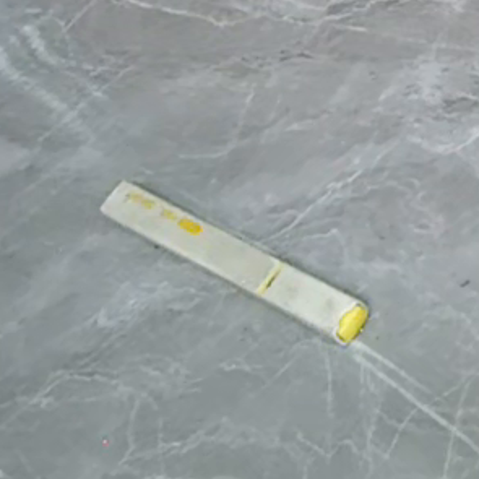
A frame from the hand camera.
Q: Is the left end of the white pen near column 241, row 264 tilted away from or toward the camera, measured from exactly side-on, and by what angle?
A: 48° away from the camera
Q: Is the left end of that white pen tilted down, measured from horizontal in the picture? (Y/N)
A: N
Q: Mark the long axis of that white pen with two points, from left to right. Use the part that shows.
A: column 107, row 194 and column 365, row 328
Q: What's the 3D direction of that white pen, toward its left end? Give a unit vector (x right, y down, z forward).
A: x=-0.59, y=-0.32, z=0.74
